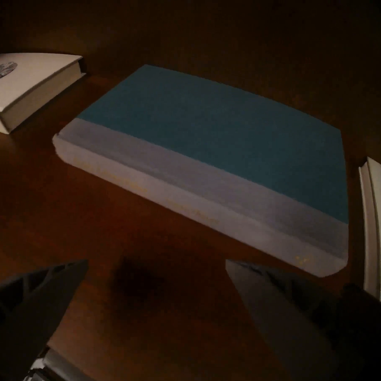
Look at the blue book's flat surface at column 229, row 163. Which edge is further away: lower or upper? upper
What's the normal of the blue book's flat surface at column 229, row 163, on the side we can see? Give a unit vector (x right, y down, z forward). (0.14, -0.59, -0.80)
